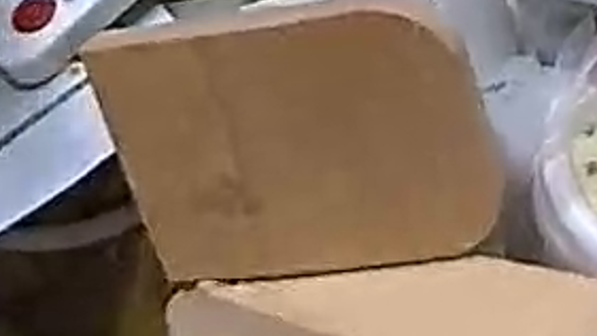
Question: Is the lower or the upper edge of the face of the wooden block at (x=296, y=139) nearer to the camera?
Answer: Upper.

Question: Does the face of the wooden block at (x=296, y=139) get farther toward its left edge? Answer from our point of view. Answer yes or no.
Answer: Yes.

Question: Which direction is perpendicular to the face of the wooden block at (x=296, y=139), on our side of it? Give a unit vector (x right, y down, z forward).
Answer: x=-0.24, y=0.47, z=-0.85

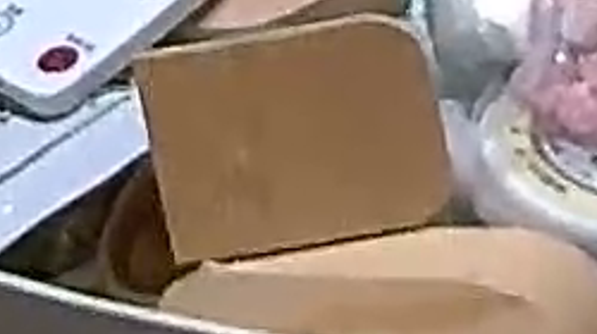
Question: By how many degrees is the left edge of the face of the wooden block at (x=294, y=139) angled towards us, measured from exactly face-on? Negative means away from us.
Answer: -4

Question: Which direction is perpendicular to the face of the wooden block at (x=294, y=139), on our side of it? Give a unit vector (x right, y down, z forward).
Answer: x=-0.06, y=0.20, z=-0.98

